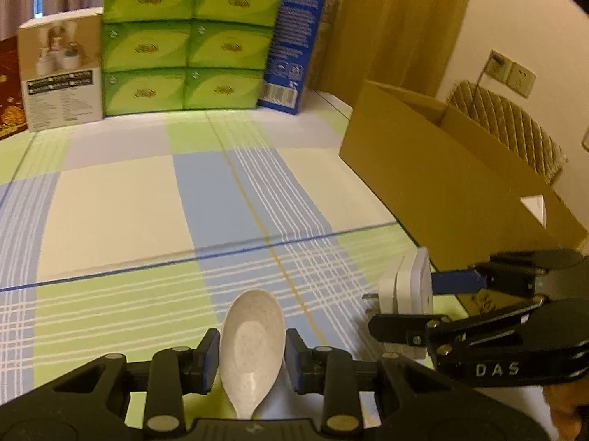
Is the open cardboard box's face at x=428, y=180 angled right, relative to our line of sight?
No

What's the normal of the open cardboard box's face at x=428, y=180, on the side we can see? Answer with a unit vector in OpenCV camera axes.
[-0.89, 0.13, -0.45]

